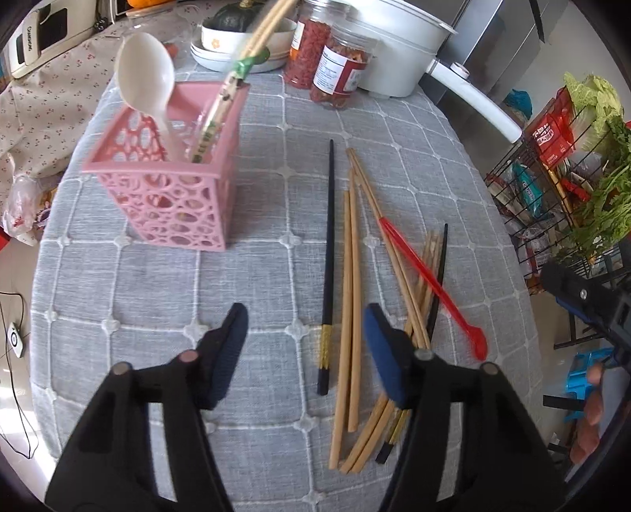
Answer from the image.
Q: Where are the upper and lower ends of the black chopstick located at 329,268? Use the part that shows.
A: 331,139 and 322,395
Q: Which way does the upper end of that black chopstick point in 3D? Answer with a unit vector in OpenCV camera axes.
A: x=0.06, y=-0.91, z=0.42
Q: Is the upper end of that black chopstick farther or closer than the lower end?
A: farther
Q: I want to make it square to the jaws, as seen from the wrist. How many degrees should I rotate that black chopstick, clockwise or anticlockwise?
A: turn it 6 degrees anticlockwise
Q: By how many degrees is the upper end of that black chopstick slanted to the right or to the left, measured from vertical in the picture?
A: 2 degrees to the right
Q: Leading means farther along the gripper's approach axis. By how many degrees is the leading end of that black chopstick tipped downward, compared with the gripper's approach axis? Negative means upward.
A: -48
